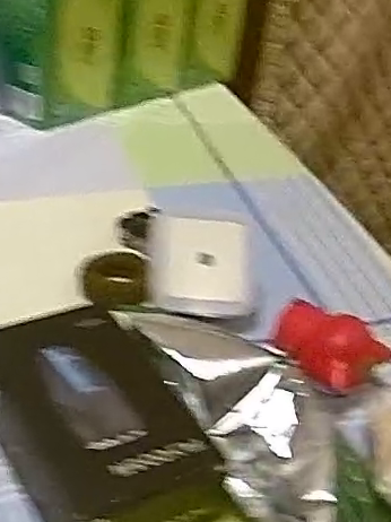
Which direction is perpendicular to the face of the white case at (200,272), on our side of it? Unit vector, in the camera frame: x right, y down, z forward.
x=0.24, y=-0.24, z=-0.94
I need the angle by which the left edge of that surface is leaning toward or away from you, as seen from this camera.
Toward by 15 degrees.
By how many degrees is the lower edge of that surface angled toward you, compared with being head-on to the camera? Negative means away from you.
13
